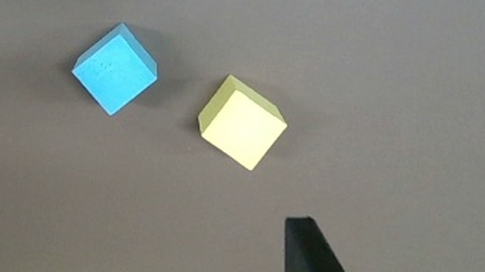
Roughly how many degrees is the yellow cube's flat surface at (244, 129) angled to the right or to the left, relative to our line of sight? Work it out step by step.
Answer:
Normal (right, down, forward): [0.12, 0.37, -0.92]
Result: 8° right
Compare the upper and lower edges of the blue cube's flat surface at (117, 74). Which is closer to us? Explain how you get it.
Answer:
Normal (right, down, forward): [0.12, 0.37, -0.92]
Result: Upper
